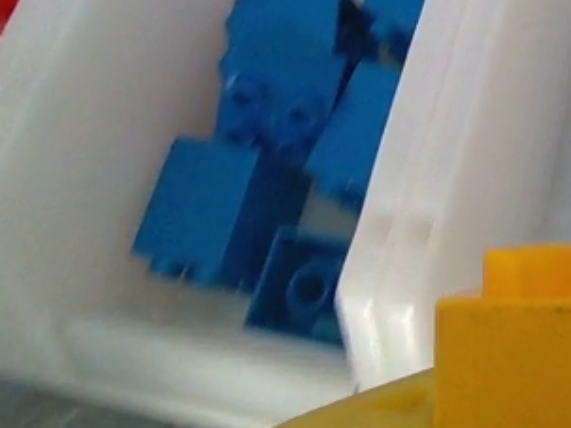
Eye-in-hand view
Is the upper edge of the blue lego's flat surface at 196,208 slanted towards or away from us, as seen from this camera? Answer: Away from us.
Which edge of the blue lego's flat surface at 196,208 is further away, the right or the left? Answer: The left edge.
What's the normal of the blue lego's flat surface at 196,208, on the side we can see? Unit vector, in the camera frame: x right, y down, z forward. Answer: [-0.50, -0.24, -0.83]
